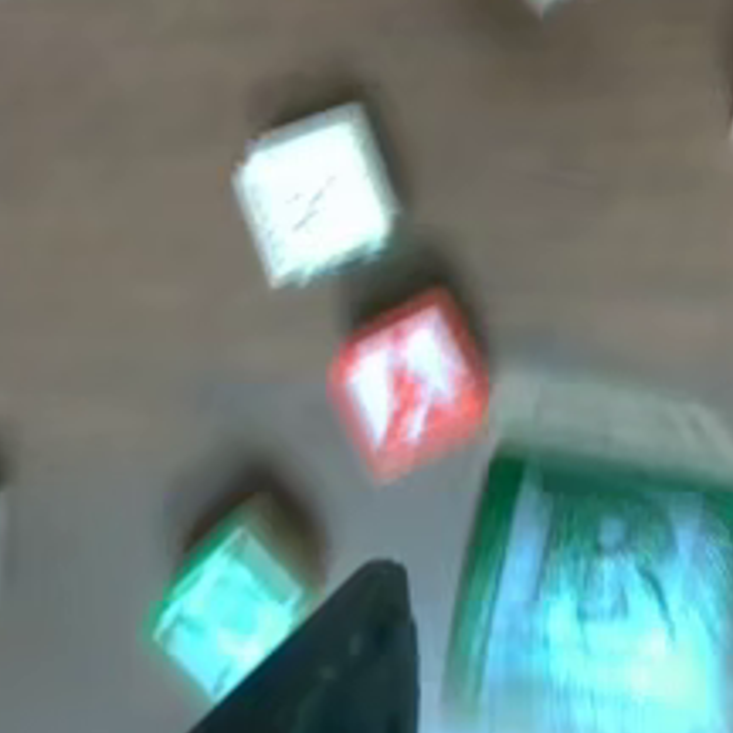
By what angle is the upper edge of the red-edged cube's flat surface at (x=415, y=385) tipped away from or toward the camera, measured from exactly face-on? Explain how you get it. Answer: Normal (right, down, forward): (-0.11, 0.10, -0.99)
Result: 7° toward the camera
